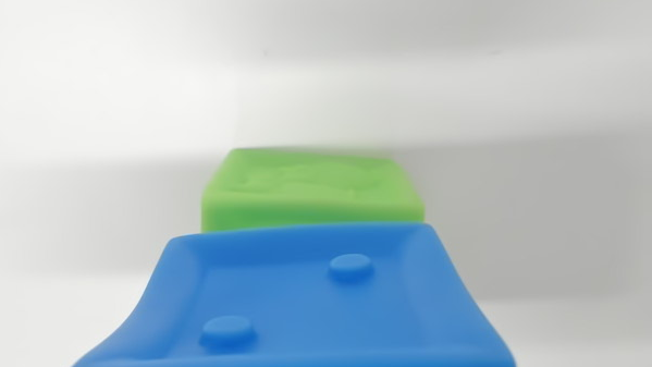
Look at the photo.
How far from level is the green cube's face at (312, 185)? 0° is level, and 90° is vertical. 89°.
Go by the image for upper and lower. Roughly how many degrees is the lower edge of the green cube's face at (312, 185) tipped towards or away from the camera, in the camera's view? Towards by 75°.
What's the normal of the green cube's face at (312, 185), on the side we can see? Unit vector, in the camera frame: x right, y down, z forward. x=0.08, y=-0.97, z=-0.25
